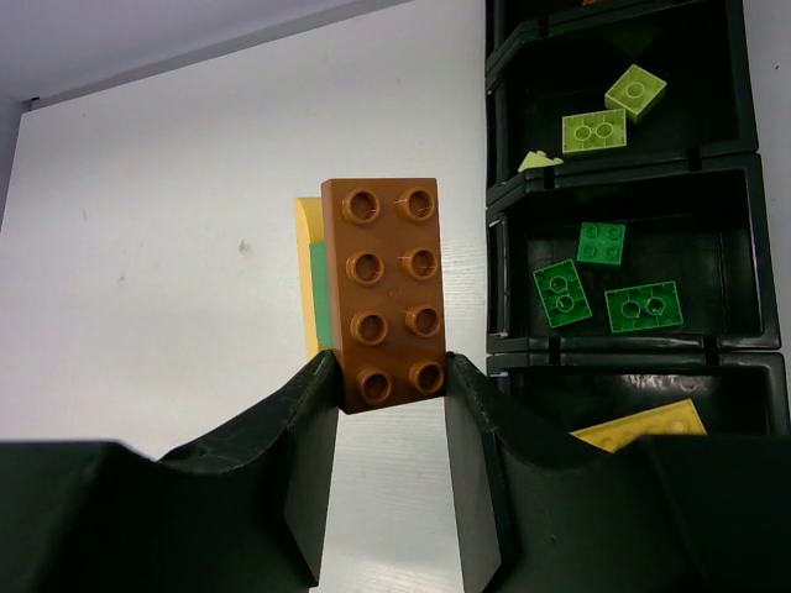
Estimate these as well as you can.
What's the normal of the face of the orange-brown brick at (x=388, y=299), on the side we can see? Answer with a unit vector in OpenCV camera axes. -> [0.24, 0.08, -0.97]
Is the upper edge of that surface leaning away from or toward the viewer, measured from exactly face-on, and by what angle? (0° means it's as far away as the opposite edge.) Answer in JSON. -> {"direction": "toward", "degrees": 5}
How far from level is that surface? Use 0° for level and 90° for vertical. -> 40 degrees
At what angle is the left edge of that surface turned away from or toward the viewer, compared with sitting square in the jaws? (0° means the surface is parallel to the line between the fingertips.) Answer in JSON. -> {"direction": "toward", "degrees": 14}
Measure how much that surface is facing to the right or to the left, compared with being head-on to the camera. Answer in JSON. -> {"direction": "right", "degrees": 13}
